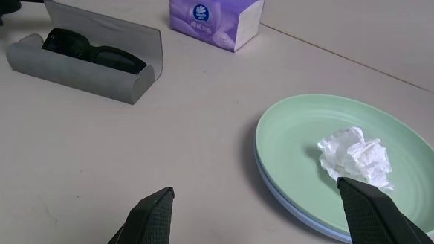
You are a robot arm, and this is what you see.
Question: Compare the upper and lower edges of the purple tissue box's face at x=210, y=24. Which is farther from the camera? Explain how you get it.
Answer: Normal (right, down, forward): x=-0.47, y=0.52, z=-0.71
Result: The lower edge

